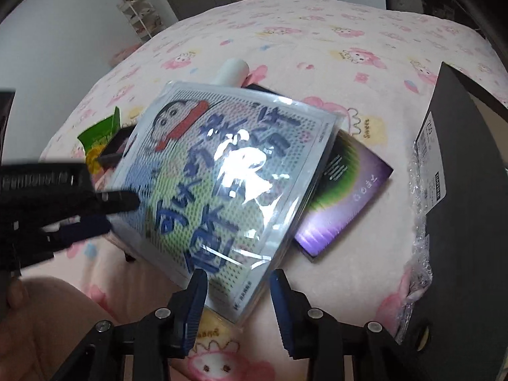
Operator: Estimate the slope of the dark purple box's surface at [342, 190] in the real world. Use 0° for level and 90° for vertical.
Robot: 3 deg
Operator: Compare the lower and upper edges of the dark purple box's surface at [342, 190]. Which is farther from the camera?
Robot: Upper
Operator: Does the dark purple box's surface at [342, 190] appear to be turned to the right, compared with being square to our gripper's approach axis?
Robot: No
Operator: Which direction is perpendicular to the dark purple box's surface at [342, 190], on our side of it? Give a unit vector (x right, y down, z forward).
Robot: x=-0.18, y=-0.45, z=-0.88
